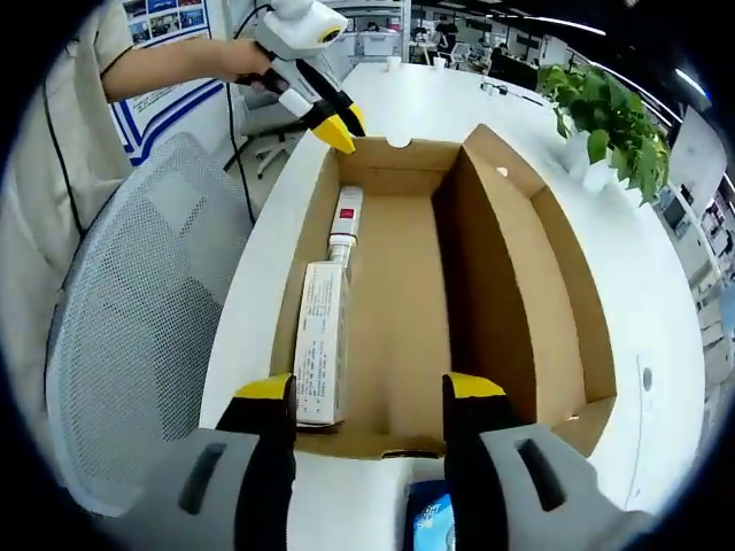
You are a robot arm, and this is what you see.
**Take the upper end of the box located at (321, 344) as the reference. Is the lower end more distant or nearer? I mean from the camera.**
Nearer

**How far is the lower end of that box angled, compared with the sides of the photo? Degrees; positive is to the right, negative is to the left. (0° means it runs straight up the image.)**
0

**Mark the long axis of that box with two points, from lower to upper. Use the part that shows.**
(323, 426) and (322, 261)

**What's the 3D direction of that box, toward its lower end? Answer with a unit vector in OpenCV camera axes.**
[0.06, 0.87, -0.48]

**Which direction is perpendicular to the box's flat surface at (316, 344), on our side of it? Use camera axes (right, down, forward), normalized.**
[-0.01, -0.52, -0.86]

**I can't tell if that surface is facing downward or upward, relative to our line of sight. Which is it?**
Up

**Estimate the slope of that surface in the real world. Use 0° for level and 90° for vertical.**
2°

